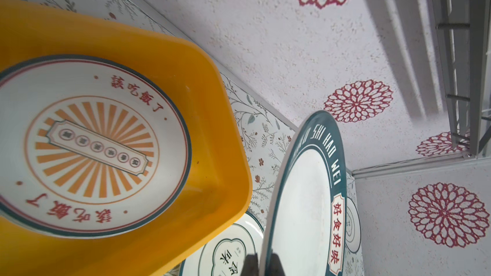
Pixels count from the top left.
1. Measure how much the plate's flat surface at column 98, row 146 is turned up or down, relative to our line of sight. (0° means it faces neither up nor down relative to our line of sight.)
Up by 14 degrees
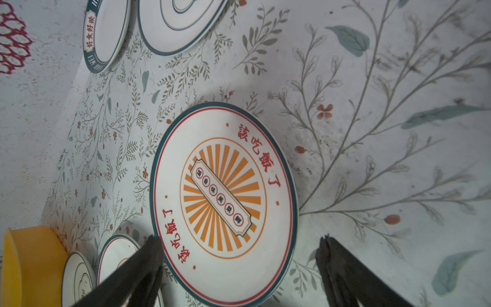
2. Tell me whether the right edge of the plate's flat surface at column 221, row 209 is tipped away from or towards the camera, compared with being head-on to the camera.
Towards the camera
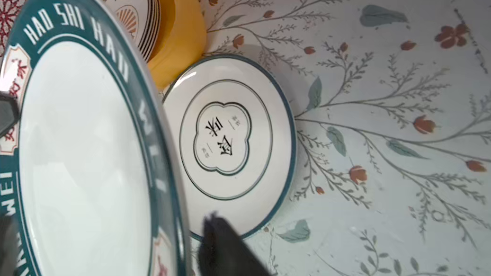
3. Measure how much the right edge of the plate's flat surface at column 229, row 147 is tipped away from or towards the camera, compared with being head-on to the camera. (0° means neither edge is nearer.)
Towards the camera by 37 degrees
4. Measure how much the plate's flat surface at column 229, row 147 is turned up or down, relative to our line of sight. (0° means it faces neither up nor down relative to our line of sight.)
Up by 9 degrees
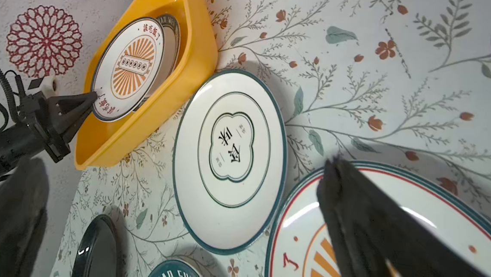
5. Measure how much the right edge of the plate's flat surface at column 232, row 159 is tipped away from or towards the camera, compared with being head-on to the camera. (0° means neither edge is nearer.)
Towards the camera by 43 degrees
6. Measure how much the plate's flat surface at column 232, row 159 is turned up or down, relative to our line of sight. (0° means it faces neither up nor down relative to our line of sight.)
Up by 8 degrees
